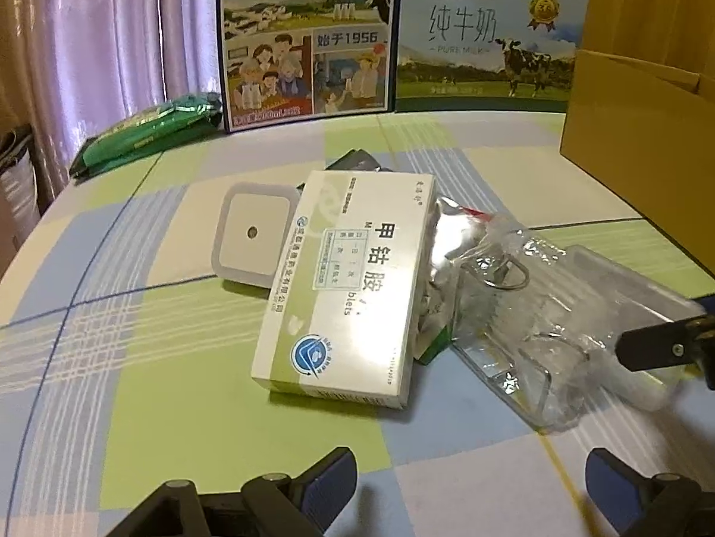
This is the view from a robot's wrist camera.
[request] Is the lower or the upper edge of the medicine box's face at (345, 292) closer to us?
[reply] the lower edge
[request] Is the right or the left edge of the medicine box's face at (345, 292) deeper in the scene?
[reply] the left edge
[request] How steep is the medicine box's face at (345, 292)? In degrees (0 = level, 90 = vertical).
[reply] 26 deg
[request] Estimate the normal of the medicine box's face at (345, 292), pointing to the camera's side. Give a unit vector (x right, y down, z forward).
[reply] (-0.19, -0.47, -0.86)
